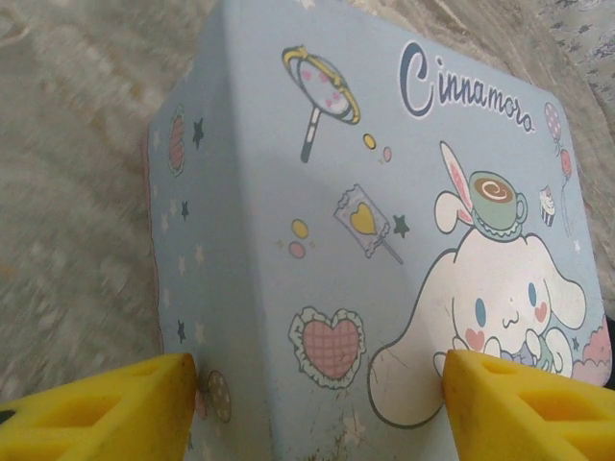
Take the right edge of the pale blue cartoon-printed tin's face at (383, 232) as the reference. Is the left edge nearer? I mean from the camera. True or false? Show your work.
Normal (right, down, forward): [0.55, -0.15, -0.82]
Result: True.

